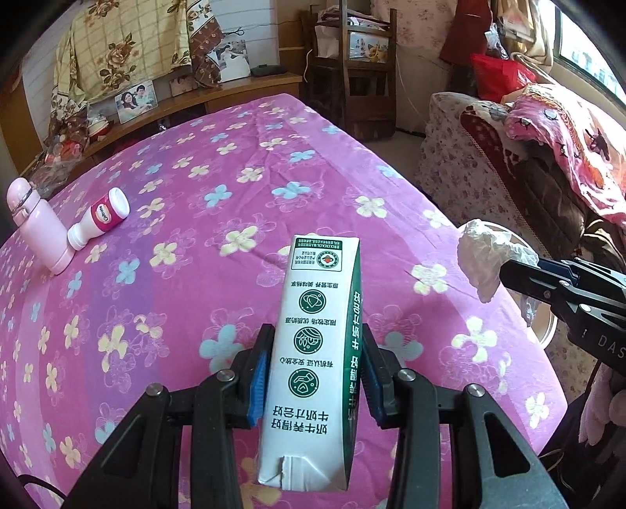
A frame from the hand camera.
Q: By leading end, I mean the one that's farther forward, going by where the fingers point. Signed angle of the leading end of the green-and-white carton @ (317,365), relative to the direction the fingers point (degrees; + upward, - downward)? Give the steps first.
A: Ends: upper (328,235); lower (304,492)
Axis, lower to upper (right, down, forward): x=0.09, y=-0.81, z=0.58
Fingers: x=-0.01, y=-0.21, z=0.98
Result: 42
